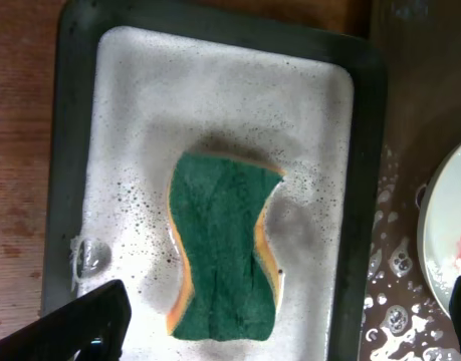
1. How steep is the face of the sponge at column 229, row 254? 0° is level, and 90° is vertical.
2°
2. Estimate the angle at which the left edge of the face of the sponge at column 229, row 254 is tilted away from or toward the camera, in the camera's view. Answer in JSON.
{"direction": "toward", "degrees": 6}
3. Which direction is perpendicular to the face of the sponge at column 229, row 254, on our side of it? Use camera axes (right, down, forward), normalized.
[0.10, 0.07, -0.99]
